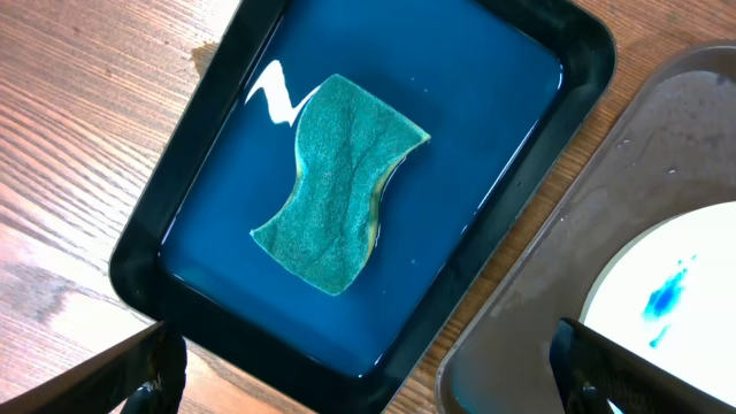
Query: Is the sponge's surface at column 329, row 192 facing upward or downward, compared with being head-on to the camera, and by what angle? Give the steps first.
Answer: Normal (right, down, forward): (-0.03, 0.17, -0.98)
Result: Downward by 8 degrees
